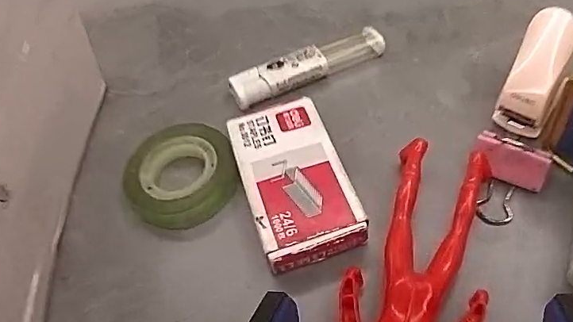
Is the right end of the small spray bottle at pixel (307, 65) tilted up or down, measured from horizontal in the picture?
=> Up
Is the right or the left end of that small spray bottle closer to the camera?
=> Left
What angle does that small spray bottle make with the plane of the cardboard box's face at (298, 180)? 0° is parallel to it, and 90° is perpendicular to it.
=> 4°
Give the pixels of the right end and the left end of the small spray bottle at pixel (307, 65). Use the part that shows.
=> (384, 39) and (231, 94)
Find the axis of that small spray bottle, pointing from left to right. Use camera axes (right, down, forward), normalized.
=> [0.87, -0.39, 0.29]
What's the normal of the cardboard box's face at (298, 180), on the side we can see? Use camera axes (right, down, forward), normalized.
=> [-0.11, -0.64, -0.76]
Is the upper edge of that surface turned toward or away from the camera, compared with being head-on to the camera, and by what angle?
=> Away by 38°
